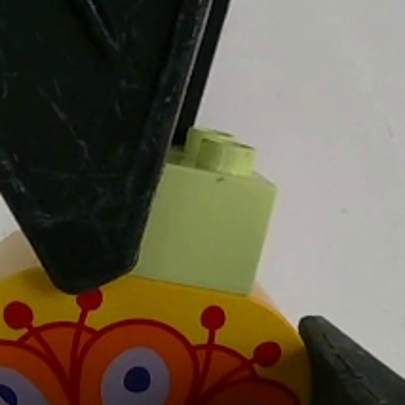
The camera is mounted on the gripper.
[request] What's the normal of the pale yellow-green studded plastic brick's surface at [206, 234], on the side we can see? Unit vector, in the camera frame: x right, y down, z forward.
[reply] (0.20, 0.15, -0.97)
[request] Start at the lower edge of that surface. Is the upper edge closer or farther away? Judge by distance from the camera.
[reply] closer
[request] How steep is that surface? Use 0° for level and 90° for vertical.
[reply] 34 degrees
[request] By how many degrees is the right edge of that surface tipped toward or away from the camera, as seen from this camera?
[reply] away from the camera by 12 degrees
